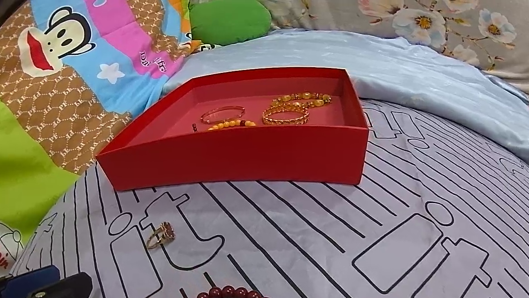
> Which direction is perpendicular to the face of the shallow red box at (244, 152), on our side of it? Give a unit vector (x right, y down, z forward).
(-0.17, 0.53, -0.83)
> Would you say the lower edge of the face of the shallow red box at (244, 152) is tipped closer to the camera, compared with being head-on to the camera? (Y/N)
N
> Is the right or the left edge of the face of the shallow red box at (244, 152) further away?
left
